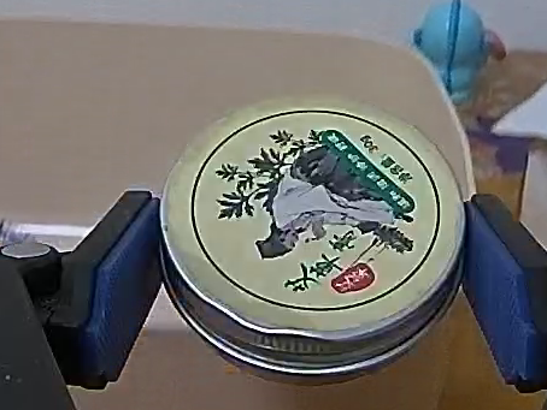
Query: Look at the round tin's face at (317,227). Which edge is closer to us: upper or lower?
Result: lower
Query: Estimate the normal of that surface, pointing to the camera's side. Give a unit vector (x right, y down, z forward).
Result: x=-0.02, y=-0.56, z=-0.83
